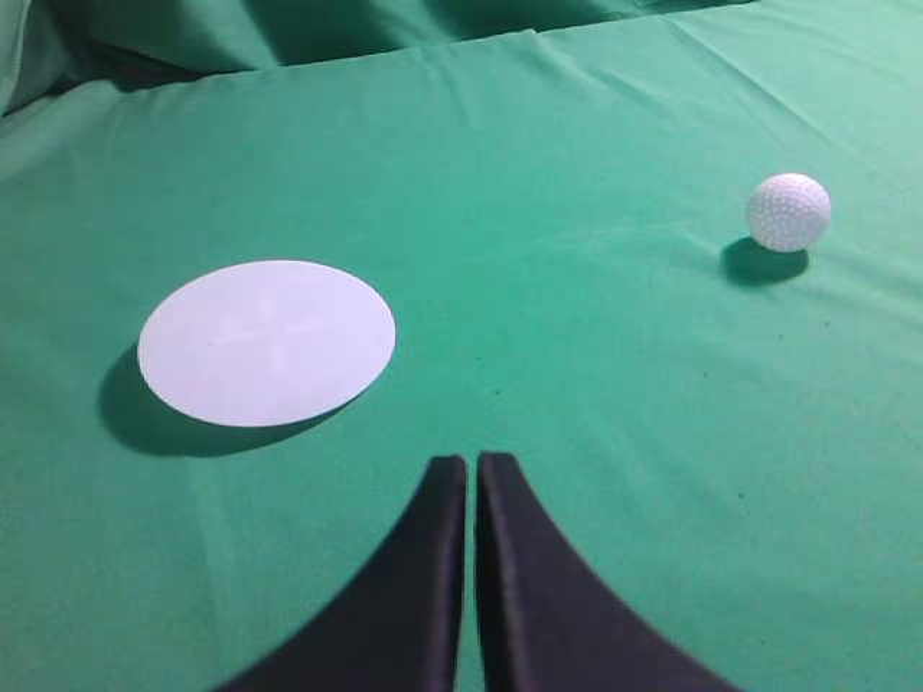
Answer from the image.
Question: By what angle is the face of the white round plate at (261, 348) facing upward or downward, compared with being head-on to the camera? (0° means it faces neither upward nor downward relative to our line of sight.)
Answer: 48 degrees upward

